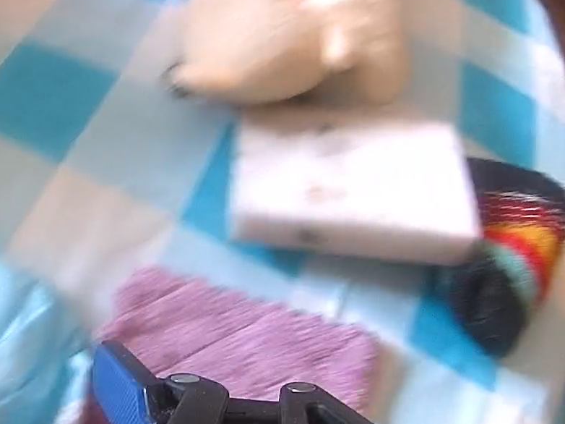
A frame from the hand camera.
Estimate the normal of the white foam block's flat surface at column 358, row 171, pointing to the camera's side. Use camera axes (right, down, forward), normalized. [0.08, -0.57, -0.81]
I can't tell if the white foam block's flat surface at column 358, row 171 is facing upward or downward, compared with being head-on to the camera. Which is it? up
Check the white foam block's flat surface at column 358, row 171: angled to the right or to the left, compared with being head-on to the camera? right
